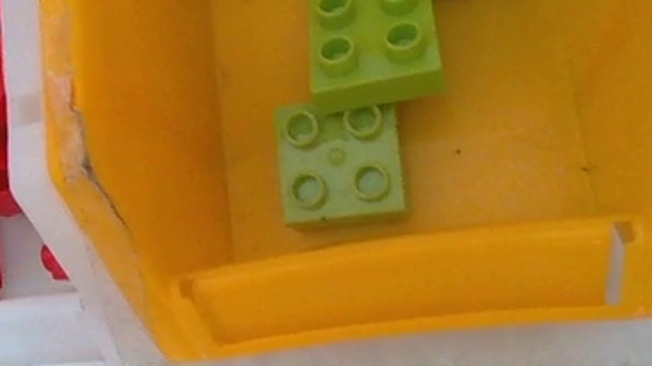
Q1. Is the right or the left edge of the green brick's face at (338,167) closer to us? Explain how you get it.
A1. Normal (right, down, forward): [-0.17, -0.19, -0.97]
Result: The right edge.

